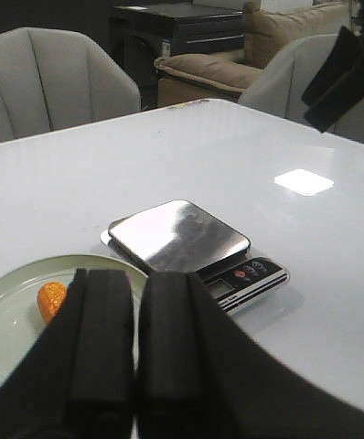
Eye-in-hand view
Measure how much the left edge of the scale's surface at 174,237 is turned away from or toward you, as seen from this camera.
toward me by 6 deg
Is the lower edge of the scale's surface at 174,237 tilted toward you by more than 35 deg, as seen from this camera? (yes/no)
yes
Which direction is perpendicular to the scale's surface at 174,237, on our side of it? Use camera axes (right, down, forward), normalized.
[0.07, -0.85, -0.52]
